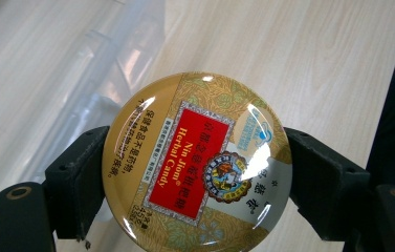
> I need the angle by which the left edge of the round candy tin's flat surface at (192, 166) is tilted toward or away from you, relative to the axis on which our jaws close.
0 deg
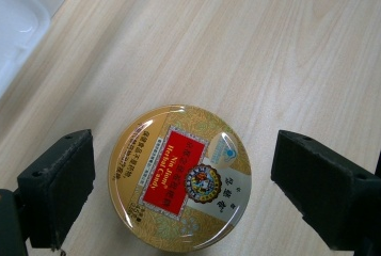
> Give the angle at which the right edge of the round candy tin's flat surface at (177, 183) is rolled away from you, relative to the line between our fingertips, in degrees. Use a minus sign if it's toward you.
5
